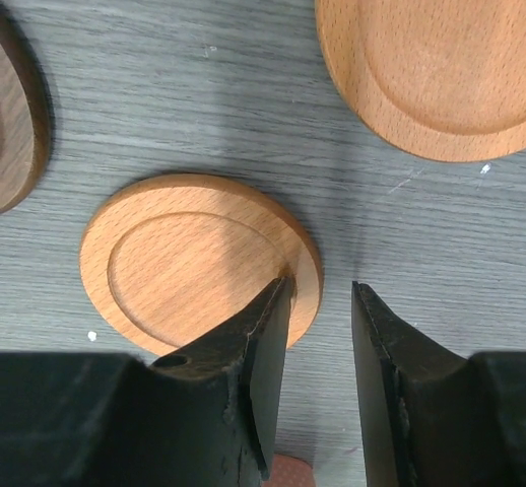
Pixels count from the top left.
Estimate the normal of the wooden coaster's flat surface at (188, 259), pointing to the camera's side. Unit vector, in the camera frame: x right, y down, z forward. x=-0.08, y=0.56, z=-0.82
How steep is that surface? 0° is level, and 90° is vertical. 2 degrees
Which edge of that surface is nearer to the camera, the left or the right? right
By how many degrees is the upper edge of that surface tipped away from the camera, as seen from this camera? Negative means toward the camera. -37
